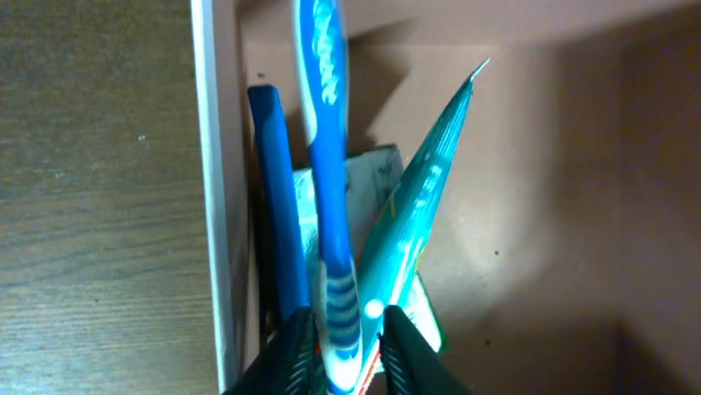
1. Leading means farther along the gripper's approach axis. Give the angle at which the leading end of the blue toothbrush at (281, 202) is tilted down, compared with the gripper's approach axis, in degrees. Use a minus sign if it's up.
-61
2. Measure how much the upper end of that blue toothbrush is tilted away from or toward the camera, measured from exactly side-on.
4 degrees away from the camera
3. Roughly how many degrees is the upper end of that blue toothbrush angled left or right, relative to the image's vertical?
8 degrees left
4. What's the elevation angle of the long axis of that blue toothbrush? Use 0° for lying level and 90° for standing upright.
8 degrees
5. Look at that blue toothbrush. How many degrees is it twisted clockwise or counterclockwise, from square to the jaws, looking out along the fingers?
11 degrees counterclockwise
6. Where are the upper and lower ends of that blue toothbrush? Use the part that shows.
(265, 85) and (298, 319)
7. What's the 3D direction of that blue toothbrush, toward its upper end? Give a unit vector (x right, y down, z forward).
x=-0.15, y=-0.99, z=0.06
